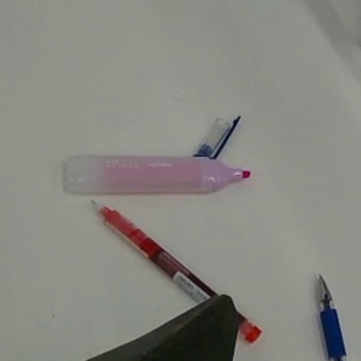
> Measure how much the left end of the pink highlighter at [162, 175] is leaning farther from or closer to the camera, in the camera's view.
4 degrees closer
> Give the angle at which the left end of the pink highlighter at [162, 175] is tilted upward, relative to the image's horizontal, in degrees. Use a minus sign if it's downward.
1
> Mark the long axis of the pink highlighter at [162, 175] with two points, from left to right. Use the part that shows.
[63, 174] and [250, 176]
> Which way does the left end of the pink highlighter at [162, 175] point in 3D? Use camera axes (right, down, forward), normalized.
(-1.00, 0.01, -0.09)
